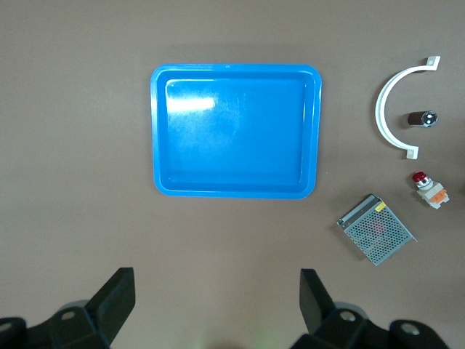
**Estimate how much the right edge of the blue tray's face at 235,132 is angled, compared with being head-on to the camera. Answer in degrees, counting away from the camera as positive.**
-2

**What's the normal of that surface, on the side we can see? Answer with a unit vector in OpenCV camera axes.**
(-0.04, 0.18, -0.98)

